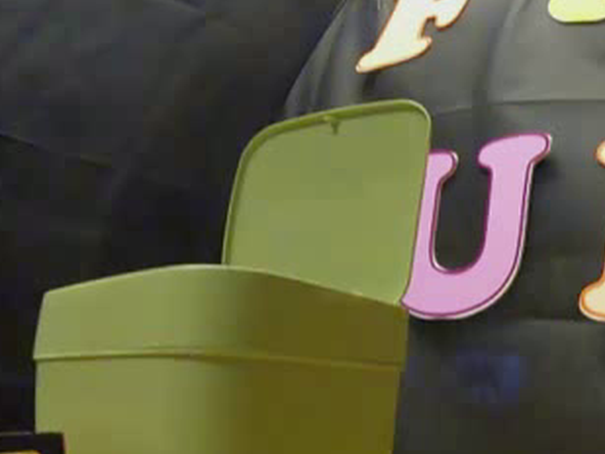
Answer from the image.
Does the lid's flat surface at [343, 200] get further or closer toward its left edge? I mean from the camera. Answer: further
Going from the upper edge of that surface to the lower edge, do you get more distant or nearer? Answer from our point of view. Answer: nearer
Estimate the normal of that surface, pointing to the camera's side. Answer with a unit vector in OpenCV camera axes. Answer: x=-0.61, y=-0.20, z=-0.77
